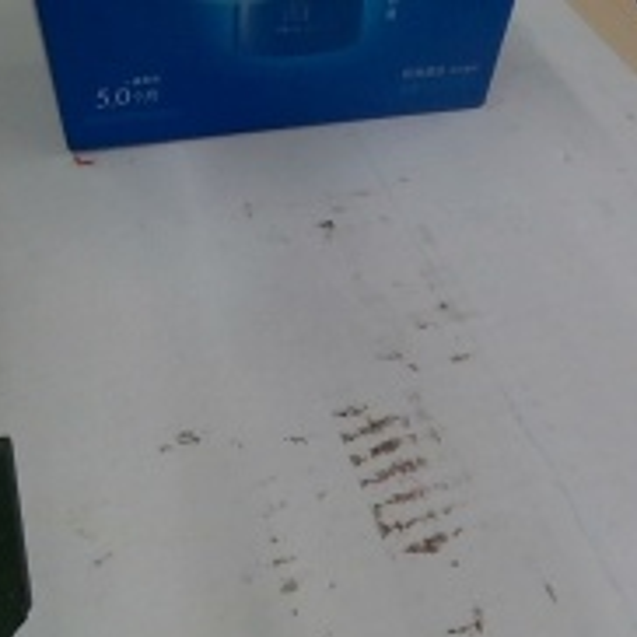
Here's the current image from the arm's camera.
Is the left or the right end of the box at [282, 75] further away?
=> The right end
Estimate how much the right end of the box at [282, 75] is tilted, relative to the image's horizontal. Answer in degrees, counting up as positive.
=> 4
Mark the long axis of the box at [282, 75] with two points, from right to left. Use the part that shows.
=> [507, 60] and [54, 92]
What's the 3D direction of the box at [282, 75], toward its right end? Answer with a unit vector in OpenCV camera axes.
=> [0.95, -0.14, 0.27]
